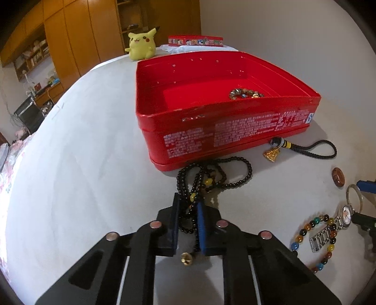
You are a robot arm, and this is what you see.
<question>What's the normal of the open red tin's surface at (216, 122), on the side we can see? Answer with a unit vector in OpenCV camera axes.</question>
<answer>[0.28, 0.70, -0.65]</answer>
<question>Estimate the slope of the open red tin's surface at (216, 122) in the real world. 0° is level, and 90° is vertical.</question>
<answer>89°</answer>
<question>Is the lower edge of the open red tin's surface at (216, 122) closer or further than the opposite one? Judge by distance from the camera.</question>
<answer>Further</answer>
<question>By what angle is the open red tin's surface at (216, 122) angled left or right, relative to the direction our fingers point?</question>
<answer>Right by 19°</answer>
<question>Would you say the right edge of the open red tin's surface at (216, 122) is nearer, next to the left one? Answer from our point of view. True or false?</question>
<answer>False</answer>
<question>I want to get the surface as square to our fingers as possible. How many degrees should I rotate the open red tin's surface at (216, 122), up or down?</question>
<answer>Turn it up by 34°</answer>
